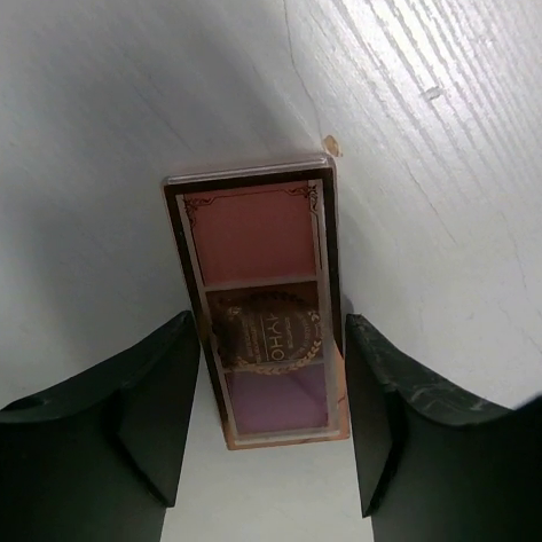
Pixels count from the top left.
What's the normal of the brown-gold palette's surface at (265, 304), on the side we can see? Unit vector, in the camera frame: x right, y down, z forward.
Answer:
[0.01, 0.47, -0.88]
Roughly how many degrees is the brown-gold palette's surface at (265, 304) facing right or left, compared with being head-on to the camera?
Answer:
0 degrees.
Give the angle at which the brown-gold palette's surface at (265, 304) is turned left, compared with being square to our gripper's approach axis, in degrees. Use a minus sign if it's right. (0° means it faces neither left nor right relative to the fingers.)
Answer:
-3
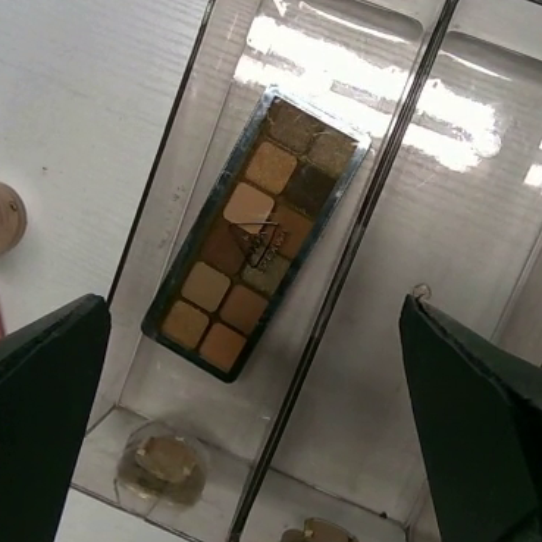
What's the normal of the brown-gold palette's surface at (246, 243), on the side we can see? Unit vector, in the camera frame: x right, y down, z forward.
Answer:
[-0.15, 0.15, -0.98]
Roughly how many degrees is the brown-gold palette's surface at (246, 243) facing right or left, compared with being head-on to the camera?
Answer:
Left by 11 degrees.
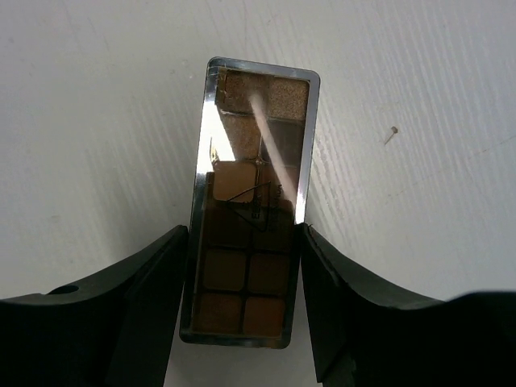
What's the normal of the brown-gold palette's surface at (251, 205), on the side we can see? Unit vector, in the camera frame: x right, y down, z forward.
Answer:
[0.07, 0.02, -1.00]
